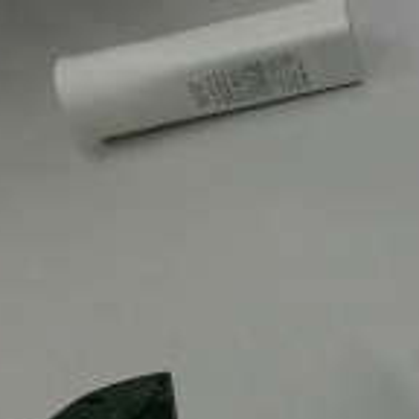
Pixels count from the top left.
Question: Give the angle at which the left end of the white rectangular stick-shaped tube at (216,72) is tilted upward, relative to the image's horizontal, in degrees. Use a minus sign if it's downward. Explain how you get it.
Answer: Ends: left (63,101); right (356,45)
Result: -11

